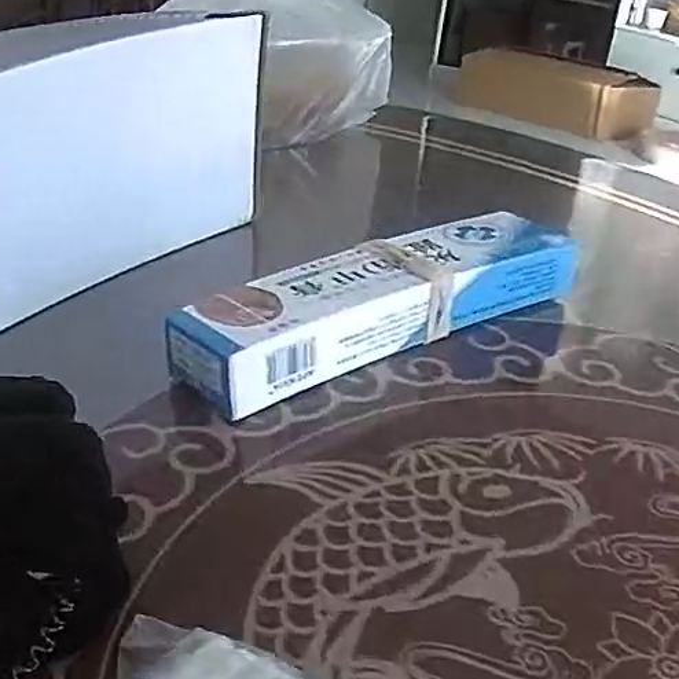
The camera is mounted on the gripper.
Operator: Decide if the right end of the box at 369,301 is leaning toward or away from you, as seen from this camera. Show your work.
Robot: Ends: right 573,239; left 173,383
Axis, left to right (right, down, forward): x=0.79, y=-0.30, z=0.54
Result: Away.
